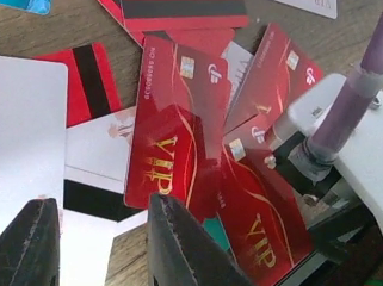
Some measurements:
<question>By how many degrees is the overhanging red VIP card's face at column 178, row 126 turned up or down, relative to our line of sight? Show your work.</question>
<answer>Normal (right, down, forward): x=0.61, y=-0.05, z=-0.79
Result: Up by 5°</answer>
